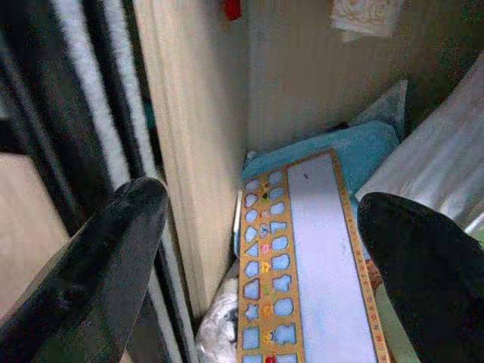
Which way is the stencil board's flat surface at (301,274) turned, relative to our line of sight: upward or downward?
up
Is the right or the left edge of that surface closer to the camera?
right
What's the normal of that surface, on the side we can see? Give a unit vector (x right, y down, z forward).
x=-0.44, y=-0.53, z=-0.72
